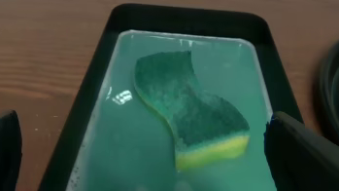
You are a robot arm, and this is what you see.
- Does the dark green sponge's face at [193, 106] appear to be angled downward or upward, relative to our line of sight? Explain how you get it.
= Normal (right, down, forward): [0.03, -0.67, -0.74]
Result: upward
